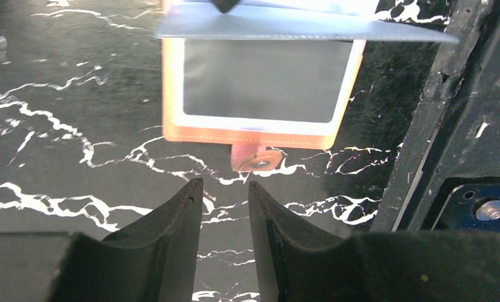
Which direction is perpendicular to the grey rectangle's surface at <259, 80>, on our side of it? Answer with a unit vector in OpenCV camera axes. [0.08, 0.53, -0.84]
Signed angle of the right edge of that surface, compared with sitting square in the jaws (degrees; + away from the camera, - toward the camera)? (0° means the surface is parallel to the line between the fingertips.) 1
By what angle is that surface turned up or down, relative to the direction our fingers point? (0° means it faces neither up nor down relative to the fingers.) Up by 17°.
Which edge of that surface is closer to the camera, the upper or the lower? Upper.
